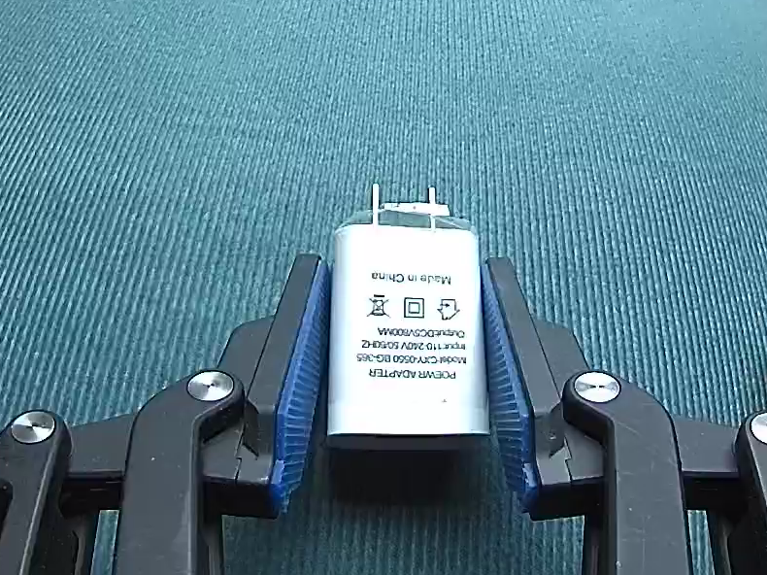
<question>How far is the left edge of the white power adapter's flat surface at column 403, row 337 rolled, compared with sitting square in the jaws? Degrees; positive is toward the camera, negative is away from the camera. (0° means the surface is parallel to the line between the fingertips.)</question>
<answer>6</answer>
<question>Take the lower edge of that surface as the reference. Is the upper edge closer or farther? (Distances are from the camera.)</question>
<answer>farther</answer>
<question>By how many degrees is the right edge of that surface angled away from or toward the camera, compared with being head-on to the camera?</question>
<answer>away by 8°</answer>
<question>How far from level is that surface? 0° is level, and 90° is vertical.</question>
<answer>4°</answer>
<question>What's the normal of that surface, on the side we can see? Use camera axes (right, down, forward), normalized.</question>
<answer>x=0.10, y=-0.36, z=-0.93</answer>
